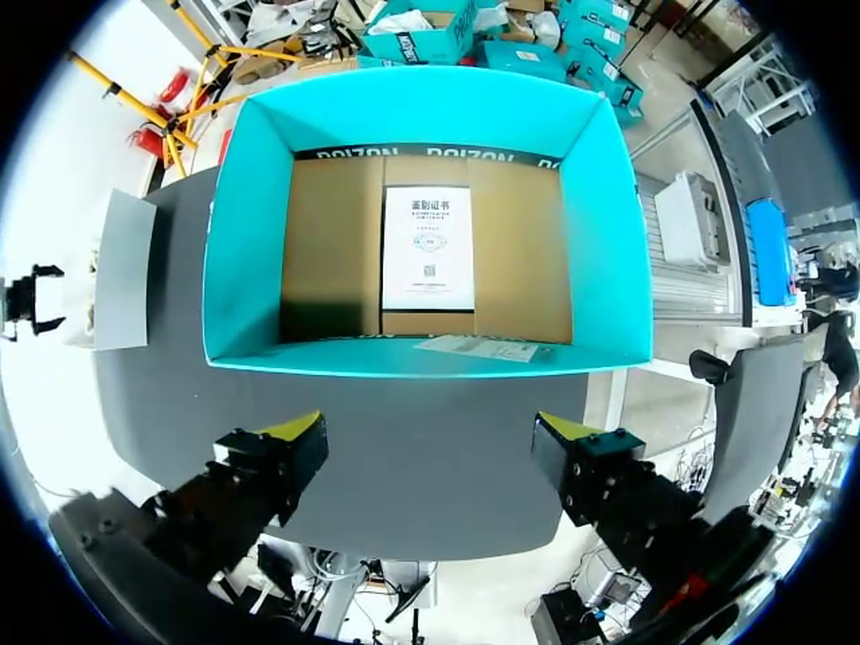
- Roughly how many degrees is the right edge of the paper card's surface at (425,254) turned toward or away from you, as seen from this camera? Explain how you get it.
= Normal (right, down, forward): x=0.00, y=0.04, z=-1.00
Result: 1° toward me
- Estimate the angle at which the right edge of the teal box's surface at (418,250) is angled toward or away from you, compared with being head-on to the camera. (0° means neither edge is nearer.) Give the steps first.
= Normal (right, down, forward): x=0.00, y=0.03, z=-1.00
Result: 2° toward me
